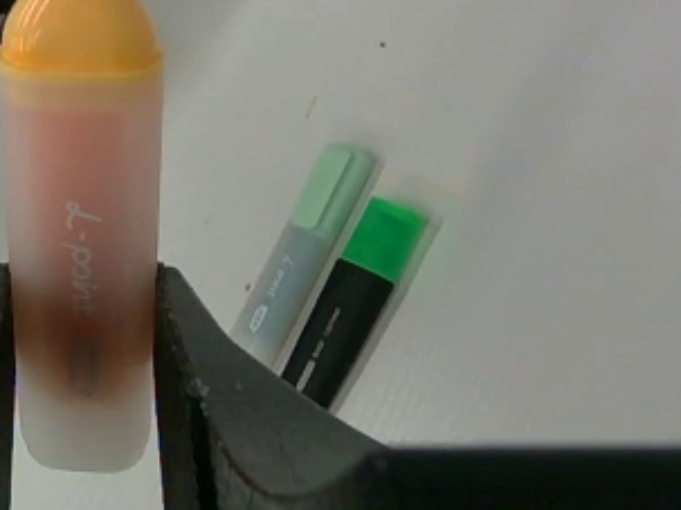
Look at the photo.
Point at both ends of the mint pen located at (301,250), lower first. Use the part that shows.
(248,353) and (355,147)
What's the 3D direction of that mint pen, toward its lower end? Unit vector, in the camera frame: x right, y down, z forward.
[-0.45, 0.88, -0.13]
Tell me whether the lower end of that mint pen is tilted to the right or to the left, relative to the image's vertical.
left
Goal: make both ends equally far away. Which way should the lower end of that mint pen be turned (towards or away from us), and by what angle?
turn it 7° away from us
